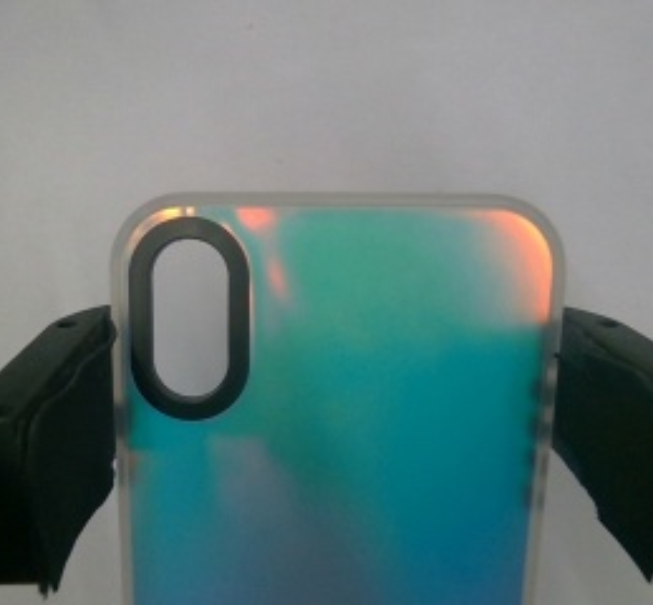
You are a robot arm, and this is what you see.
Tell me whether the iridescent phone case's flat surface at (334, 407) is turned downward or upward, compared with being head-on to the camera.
Downward
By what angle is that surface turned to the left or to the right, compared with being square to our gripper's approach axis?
0 degrees
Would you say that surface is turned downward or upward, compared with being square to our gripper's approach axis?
Upward
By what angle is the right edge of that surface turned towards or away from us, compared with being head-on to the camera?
Away from us by 6 degrees
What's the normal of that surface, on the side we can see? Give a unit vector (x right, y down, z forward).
(0.08, 0.10, -0.99)
